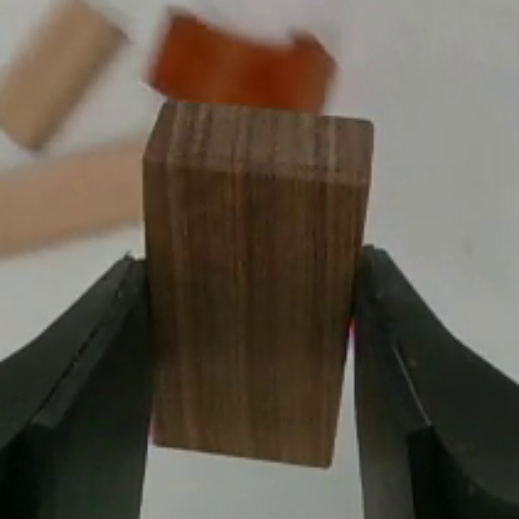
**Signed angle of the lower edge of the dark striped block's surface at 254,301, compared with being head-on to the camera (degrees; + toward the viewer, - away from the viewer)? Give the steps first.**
Normal (right, down, forward): [-0.09, 0.66, -0.75]
Result: -44

